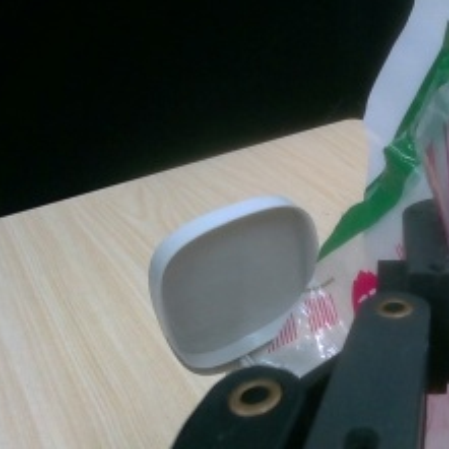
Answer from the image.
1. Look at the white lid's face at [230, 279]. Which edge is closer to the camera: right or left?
the left edge
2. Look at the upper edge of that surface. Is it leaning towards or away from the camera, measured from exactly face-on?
towards
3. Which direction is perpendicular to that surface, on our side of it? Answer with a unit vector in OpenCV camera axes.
(0.50, 0.46, -0.73)
